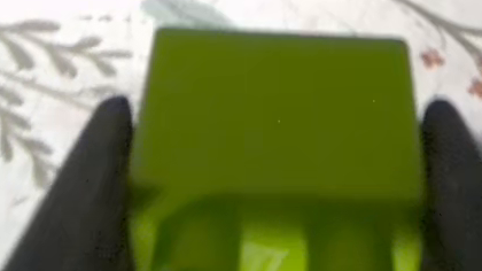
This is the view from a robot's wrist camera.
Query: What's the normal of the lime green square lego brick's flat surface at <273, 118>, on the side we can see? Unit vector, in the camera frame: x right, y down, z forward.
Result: x=0.00, y=-0.58, z=-0.82
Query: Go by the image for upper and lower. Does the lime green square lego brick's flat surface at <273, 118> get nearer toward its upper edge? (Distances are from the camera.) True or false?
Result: false
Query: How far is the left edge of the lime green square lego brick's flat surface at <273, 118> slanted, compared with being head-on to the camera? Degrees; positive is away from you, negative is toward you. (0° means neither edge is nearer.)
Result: -2
